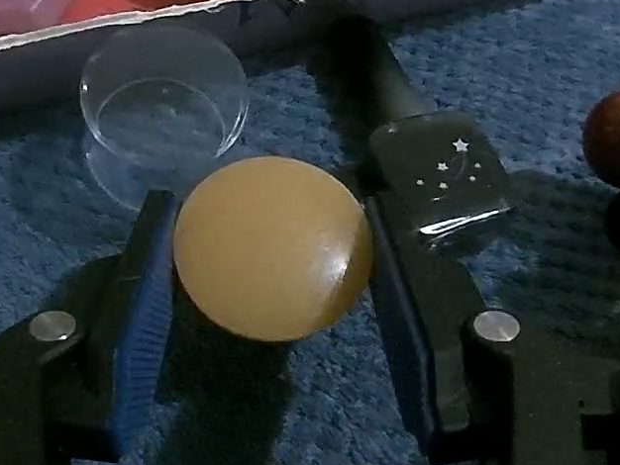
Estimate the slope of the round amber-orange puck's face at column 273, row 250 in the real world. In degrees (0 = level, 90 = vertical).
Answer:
8°
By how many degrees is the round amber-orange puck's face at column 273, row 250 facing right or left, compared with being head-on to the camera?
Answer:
4° right
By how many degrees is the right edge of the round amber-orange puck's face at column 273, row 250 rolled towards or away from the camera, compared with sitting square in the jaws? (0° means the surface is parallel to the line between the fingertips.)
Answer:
3° away from the camera
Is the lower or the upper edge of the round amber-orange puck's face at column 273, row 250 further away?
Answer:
the upper edge
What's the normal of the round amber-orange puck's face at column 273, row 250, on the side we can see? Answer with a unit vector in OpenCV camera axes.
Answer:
x=0.12, y=-0.31, z=-0.94
